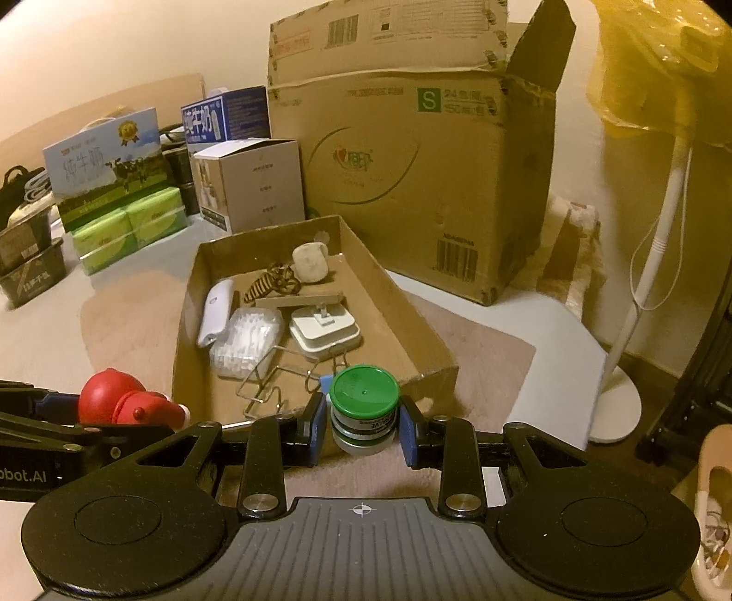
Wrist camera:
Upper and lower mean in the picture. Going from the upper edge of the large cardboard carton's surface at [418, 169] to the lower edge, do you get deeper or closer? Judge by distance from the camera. deeper
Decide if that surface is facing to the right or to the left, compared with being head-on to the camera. left
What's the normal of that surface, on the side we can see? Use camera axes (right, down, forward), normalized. x=-0.64, y=0.45, z=-0.62
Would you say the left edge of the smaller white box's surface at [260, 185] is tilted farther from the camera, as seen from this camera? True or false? false
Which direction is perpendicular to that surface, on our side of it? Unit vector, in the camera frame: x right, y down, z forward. x=0.71, y=0.37, z=-0.61
